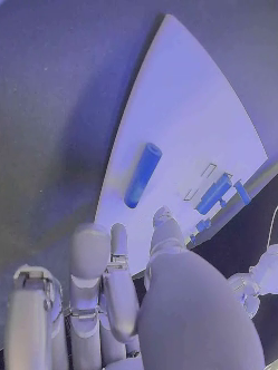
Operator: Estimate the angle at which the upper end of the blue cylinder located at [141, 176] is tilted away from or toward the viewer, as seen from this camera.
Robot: 31 degrees toward the viewer.
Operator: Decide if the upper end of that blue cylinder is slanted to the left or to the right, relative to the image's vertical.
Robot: To the right.
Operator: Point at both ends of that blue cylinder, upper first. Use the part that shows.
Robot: [156, 146] and [127, 206]
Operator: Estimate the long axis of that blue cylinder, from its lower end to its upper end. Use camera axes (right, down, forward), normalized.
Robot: [0.42, -0.73, -0.54]
